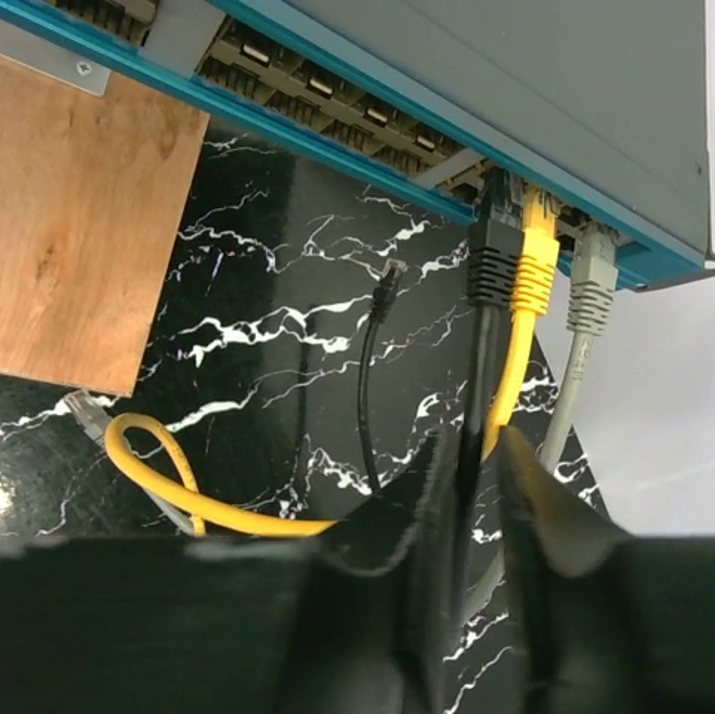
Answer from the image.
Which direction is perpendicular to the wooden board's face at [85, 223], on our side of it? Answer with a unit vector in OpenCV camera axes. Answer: (0.41, -0.11, -0.91)
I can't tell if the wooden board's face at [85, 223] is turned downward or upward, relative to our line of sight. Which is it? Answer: Up
